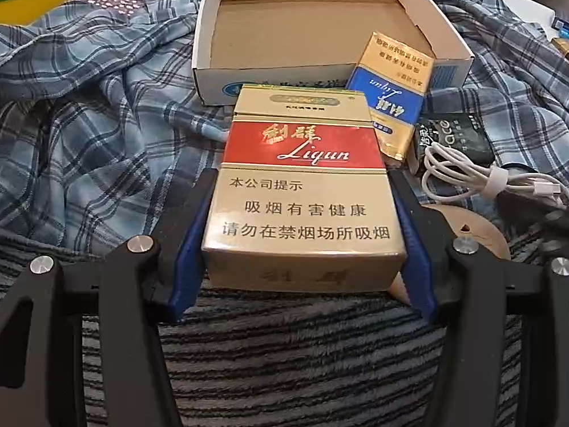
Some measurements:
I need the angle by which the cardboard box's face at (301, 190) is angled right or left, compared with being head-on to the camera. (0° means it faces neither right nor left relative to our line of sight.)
6° right

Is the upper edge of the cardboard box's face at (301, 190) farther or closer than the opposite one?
farther

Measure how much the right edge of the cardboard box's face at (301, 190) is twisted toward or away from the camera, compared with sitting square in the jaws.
4° away

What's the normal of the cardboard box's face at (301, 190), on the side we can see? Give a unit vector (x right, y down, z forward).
[0.05, -0.62, -0.79]

